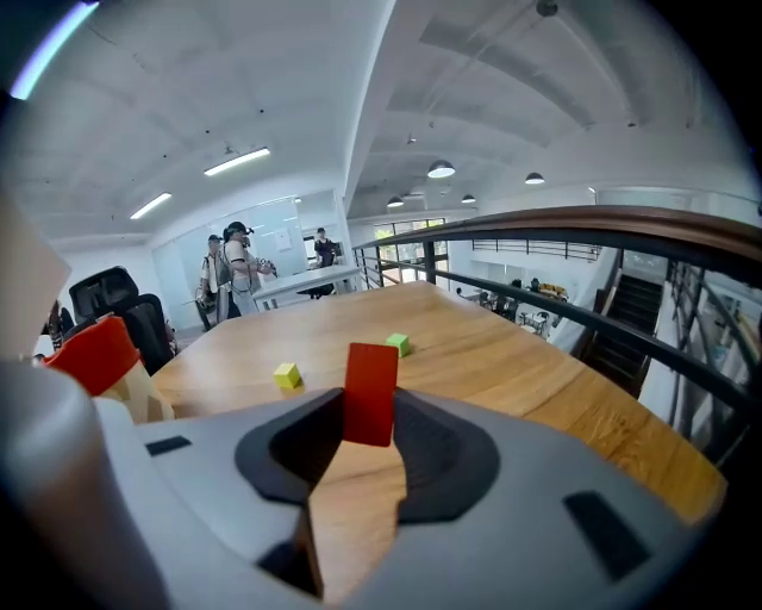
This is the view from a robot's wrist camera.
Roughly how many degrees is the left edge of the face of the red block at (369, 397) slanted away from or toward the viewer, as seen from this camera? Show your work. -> Normal (right, down, forward): [-0.02, -0.32, -0.95]
Result: away by 4 degrees
